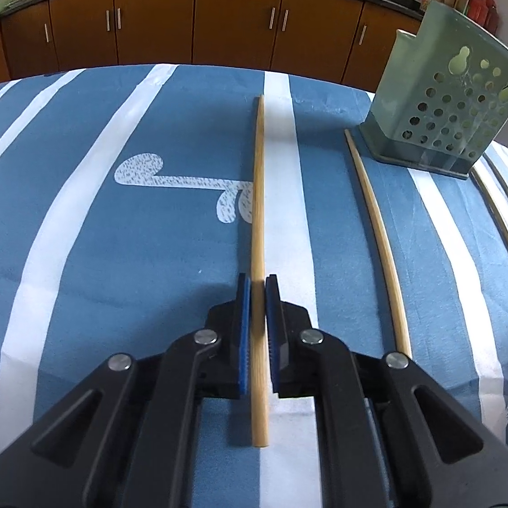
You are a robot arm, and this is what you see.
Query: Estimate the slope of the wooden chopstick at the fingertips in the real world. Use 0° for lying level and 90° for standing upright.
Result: 1°
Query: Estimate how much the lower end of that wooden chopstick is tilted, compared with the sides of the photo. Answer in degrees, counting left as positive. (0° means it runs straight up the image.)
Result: 0
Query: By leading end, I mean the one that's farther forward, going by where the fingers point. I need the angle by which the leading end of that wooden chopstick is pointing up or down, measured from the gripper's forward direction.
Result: 35° up
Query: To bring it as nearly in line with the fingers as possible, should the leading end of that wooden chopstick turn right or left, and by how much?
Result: Turn it 1° left
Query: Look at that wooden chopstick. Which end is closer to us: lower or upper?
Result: The lower end
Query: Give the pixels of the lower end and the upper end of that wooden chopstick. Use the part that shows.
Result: (258, 447) and (258, 95)
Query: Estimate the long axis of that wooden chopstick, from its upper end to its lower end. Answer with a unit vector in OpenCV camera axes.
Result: x=-0.01, y=0.84, z=-0.54
